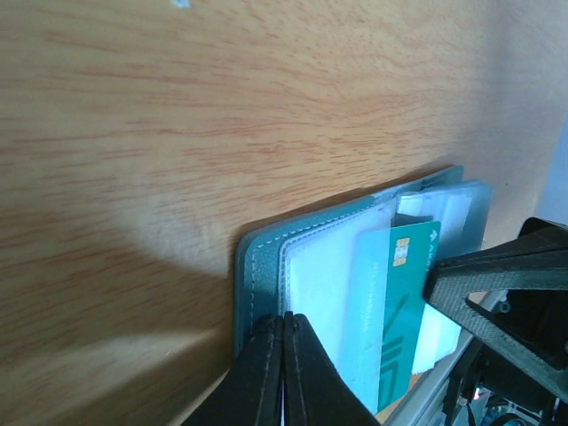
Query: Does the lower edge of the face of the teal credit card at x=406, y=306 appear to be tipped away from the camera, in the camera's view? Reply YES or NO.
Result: YES
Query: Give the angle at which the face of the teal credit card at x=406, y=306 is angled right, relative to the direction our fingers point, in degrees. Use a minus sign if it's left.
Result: 36
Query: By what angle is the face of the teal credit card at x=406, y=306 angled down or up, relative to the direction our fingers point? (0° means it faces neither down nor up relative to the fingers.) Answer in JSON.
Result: {"direction": "up", "degrees": 9}
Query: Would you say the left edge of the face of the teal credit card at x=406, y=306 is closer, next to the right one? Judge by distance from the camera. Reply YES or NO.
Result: YES
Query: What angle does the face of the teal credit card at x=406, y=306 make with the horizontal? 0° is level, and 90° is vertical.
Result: 12 degrees
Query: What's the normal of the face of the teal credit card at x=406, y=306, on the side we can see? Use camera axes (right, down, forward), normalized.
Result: x=0.57, y=0.24, z=-0.78
